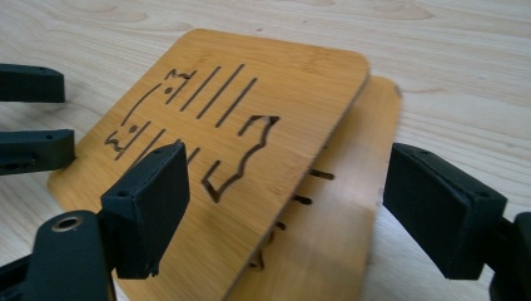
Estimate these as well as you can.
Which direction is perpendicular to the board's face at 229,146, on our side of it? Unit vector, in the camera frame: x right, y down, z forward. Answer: (-0.27, -0.49, -0.83)
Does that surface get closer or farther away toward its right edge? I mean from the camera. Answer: closer
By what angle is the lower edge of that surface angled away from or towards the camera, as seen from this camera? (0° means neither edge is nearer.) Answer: towards by 33°
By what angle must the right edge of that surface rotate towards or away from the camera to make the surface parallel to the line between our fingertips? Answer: turn it away from the camera by 16°
